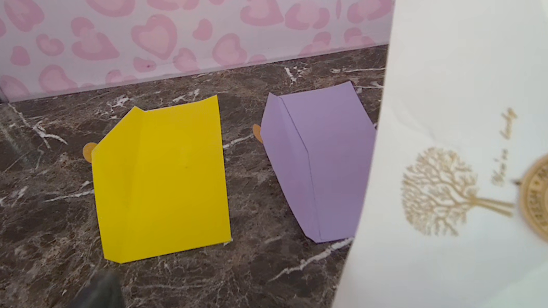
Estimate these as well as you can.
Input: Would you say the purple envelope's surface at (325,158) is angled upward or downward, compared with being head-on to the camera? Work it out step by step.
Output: Normal (right, down, forward): (-0.06, -0.67, -0.74)
Result: up
